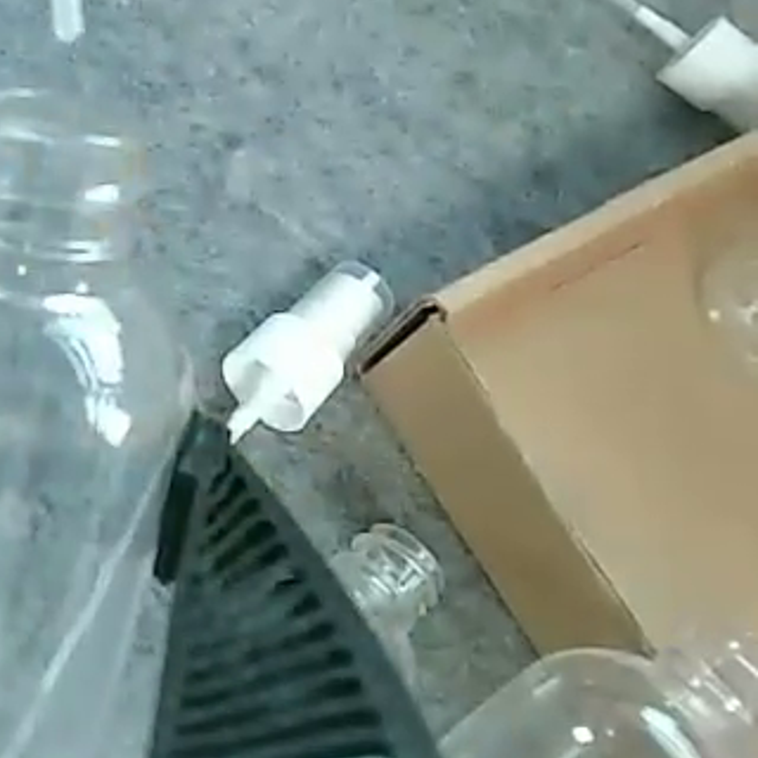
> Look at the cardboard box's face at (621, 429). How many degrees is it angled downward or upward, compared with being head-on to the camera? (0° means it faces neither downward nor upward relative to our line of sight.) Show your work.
Normal (right, down, forward): x=0.42, y=-0.33, z=-0.85
Result: upward by 22 deg
